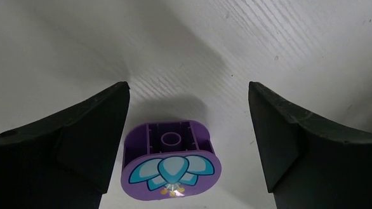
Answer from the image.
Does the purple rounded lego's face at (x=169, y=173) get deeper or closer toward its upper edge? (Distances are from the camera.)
Closer
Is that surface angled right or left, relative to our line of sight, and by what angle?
Right by 10 deg
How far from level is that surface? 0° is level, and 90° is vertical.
0 deg
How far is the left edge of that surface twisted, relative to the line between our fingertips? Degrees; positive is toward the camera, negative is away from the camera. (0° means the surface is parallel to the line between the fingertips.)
11
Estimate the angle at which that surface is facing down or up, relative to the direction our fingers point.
Up by 28 deg
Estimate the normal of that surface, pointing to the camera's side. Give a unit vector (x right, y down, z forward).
x=0.16, y=0.54, z=-0.83
